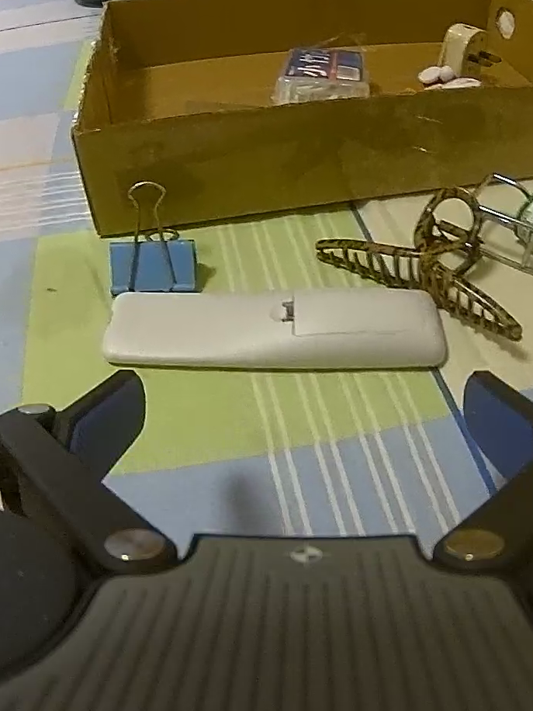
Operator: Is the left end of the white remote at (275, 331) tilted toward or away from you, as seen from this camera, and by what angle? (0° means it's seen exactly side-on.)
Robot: Away by 6 degrees
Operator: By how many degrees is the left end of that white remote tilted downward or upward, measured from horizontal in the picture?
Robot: Up by 1 degree
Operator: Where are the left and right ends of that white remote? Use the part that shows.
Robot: (102, 326) and (448, 331)
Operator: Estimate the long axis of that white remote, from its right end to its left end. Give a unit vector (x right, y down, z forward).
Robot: [-0.99, -0.02, 0.11]
